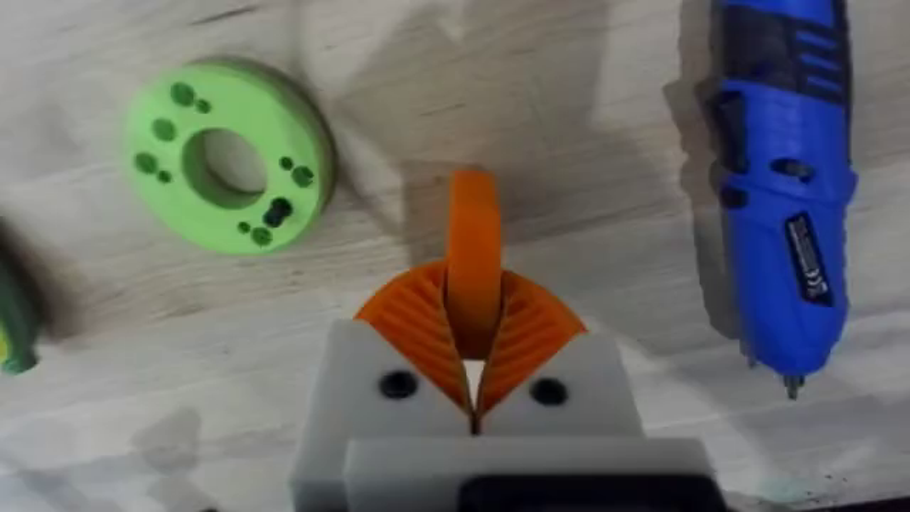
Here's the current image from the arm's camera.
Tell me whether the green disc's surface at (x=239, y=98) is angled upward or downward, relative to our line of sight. down
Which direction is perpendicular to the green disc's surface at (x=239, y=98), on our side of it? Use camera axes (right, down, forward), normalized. x=-0.02, y=0.47, z=-0.88
